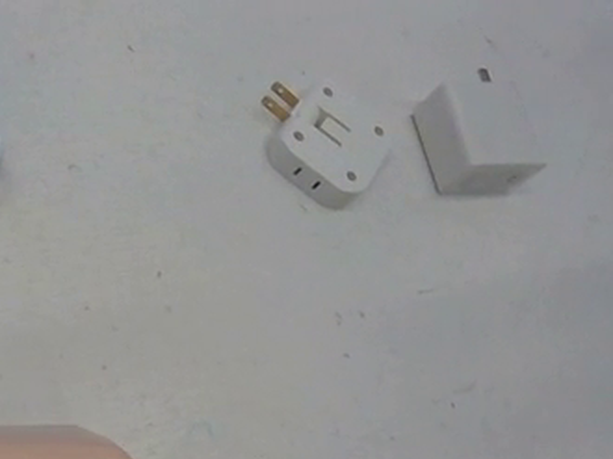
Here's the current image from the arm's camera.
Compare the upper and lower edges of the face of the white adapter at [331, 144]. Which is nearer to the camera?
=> lower
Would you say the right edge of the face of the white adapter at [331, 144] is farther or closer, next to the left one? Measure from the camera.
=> farther
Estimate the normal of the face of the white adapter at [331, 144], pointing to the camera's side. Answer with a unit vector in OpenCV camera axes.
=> [0.51, -0.50, -0.70]
